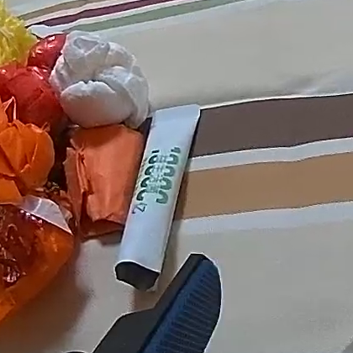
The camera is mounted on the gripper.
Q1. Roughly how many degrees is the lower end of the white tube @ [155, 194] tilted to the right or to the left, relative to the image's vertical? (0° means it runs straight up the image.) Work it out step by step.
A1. Ends: lower [135, 288]; upper [180, 100]
Result: 13 degrees to the left

